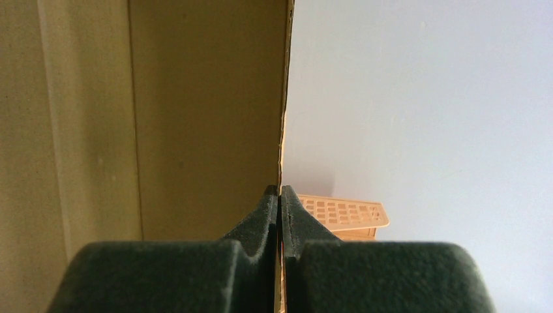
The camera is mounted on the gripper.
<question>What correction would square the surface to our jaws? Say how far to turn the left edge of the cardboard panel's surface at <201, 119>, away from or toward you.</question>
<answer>turn it 3° toward me</answer>
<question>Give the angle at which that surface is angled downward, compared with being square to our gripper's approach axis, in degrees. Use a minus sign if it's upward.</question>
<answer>-37</answer>
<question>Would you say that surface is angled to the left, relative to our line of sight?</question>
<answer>yep</answer>
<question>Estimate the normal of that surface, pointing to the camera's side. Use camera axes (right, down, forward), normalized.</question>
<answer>[-0.07, 0.23, -0.97]</answer>
